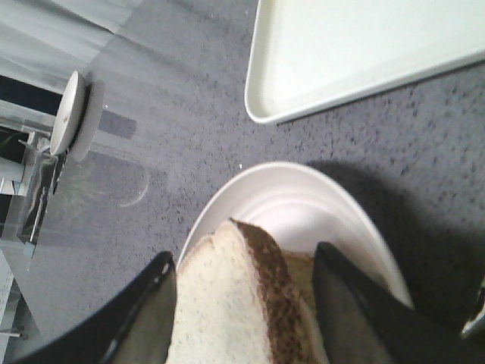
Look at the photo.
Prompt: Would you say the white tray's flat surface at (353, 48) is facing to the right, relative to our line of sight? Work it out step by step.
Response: Normal (right, down, forward): (-0.79, -0.26, -0.55)
Result: No

